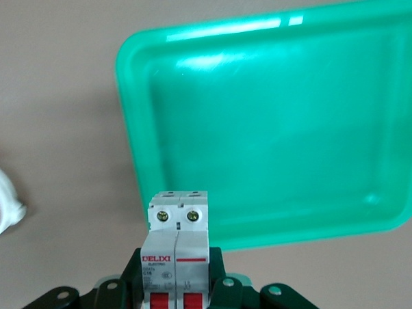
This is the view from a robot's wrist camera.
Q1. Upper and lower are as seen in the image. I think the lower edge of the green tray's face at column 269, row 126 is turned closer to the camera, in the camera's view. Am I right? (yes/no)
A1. no

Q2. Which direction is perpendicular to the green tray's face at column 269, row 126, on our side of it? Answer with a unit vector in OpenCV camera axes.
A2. [0.06, 0.29, -0.95]

